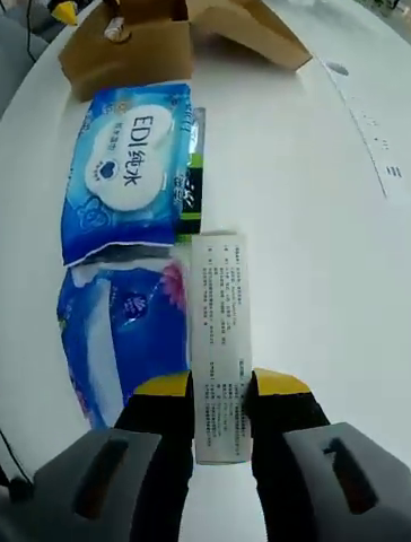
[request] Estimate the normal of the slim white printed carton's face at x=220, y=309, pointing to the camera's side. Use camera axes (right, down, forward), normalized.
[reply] (-0.12, -0.29, -0.95)
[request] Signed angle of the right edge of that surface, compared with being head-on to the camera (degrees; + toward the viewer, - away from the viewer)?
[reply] 3
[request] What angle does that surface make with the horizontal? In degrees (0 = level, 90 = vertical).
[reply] 10 degrees
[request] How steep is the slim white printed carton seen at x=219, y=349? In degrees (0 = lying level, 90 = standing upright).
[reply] 11 degrees
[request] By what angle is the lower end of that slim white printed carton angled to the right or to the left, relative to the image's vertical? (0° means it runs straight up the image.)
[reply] to the right by 1 degree
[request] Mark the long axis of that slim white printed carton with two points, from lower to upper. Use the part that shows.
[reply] x=220, y=464 and x=217, y=232
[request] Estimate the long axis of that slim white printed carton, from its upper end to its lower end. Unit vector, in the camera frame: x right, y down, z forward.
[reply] (-0.01, 0.95, -0.32)
